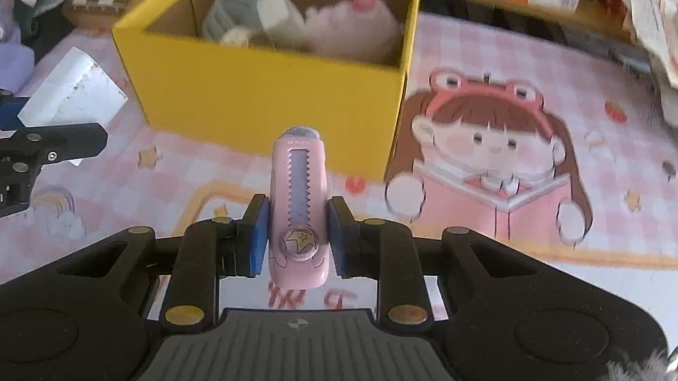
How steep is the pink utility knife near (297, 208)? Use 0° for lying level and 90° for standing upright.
9°.
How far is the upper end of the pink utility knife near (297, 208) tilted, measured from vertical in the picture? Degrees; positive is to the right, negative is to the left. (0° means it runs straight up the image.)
0
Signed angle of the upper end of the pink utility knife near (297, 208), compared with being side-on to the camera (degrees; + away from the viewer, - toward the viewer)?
22
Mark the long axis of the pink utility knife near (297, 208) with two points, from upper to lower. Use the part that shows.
(297, 127) and (298, 289)
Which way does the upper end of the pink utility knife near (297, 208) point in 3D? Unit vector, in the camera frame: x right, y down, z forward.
[-0.06, -0.91, 0.40]
